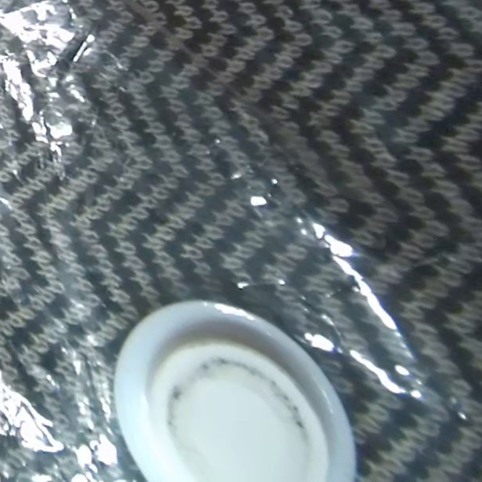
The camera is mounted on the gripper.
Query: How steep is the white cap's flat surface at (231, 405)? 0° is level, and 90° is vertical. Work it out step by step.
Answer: Normal (right, down, forward): x=0.33, y=-0.01, z=-0.95
Up: x=0.32, y=0.03, z=-0.95
Result: 2°
